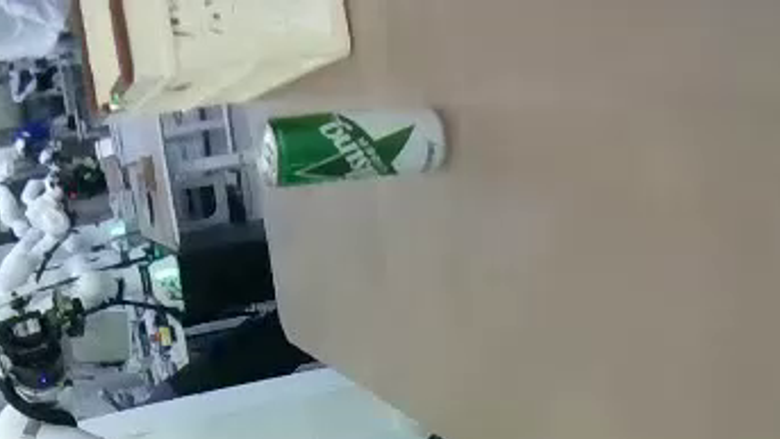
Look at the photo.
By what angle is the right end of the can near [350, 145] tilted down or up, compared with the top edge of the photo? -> 3 degrees up
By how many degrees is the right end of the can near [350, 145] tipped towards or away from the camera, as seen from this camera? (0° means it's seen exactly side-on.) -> 22 degrees away
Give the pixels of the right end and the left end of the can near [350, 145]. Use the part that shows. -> [443, 142] and [256, 152]
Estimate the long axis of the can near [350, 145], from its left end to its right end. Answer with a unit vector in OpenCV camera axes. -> x=0.91, y=-0.08, z=0.41
